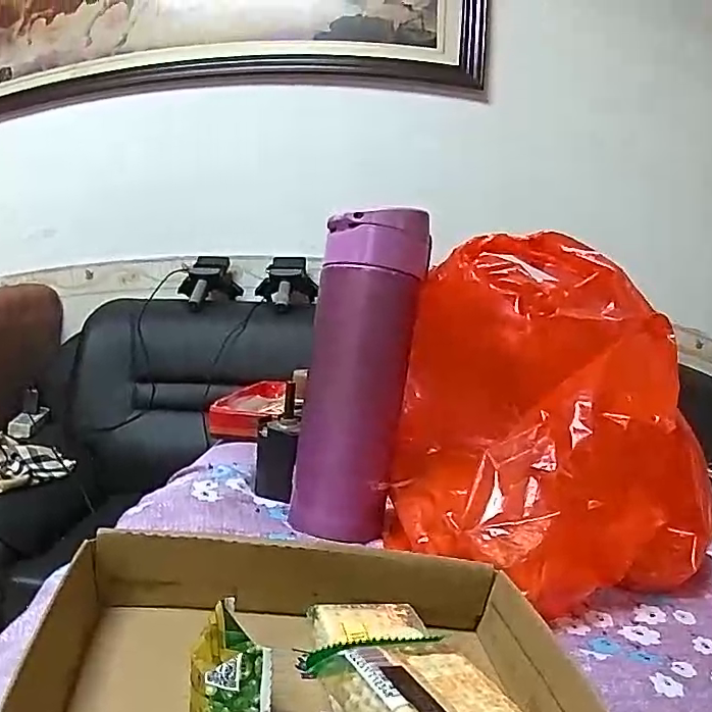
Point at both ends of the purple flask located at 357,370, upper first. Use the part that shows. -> 379,203 and 335,540
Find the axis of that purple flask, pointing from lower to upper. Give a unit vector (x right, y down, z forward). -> (0.13, -0.99, 0.05)
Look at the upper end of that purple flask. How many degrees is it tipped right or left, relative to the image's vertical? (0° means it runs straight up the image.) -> 7 degrees right
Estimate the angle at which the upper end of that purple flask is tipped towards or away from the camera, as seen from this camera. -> 2 degrees away
